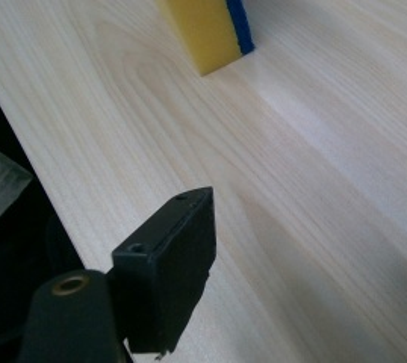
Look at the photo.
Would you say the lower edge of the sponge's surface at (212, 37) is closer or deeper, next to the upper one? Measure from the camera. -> Deeper
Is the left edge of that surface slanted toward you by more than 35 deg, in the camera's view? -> No
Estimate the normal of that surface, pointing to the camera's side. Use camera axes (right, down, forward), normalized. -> (0.35, 0.76, -0.55)
